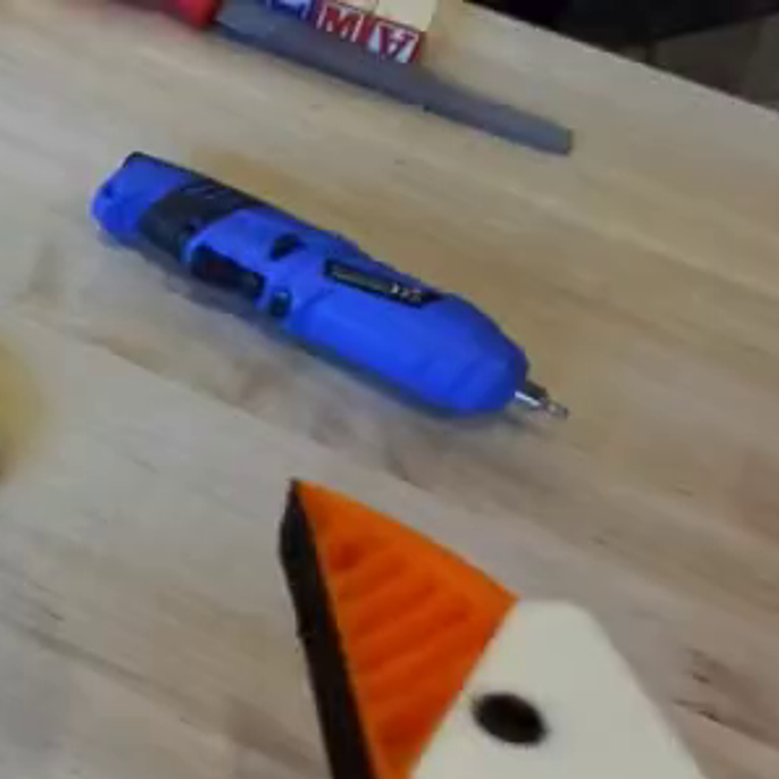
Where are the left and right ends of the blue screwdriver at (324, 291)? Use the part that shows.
(107, 173) and (562, 419)
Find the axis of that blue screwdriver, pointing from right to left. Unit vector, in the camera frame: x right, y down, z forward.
x=-0.86, y=-0.52, z=-0.03
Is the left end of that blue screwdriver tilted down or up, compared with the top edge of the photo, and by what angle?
28° up.
